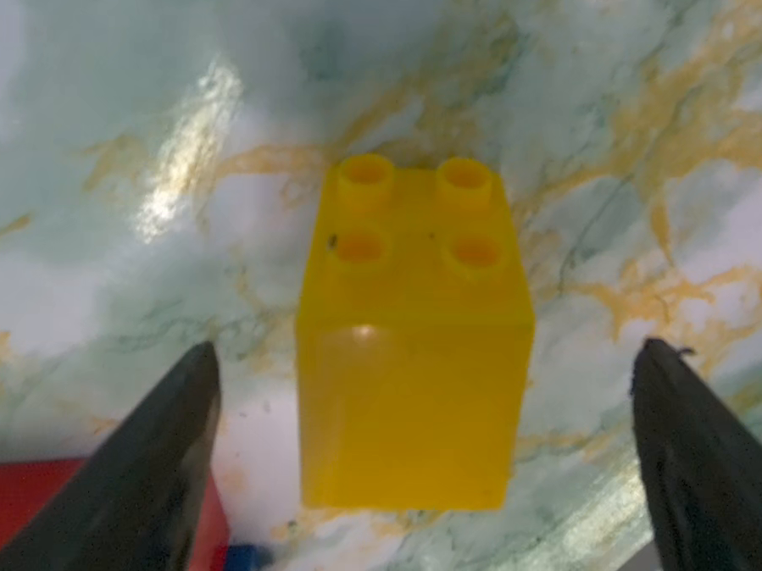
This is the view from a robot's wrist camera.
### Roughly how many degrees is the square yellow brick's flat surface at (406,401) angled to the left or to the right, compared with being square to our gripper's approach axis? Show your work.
Normal (right, down, forward): [-0.04, 0.71, -0.70]
Fingers: [0.04, -0.74, 0.67]
Result: 0 degrees

